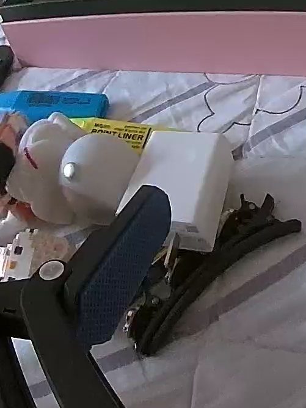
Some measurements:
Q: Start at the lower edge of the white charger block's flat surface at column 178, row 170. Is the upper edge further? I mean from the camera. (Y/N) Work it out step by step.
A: Normal (right, down, forward): [-0.31, -0.56, -0.77]
Result: Y
